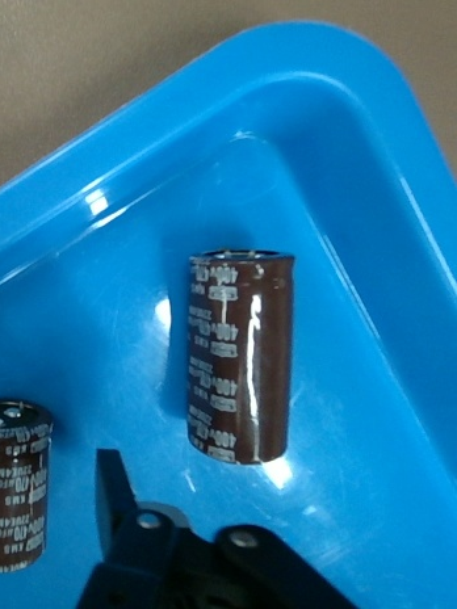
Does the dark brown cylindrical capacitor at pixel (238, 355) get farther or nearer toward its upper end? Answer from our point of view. Nearer.
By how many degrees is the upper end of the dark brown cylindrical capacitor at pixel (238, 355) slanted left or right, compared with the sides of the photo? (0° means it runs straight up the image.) 2 degrees right.
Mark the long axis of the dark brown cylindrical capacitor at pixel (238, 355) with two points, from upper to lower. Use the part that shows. (241, 251) and (234, 462)
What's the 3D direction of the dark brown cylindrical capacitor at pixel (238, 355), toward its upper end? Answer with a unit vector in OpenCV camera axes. (0.03, -0.97, -0.23)
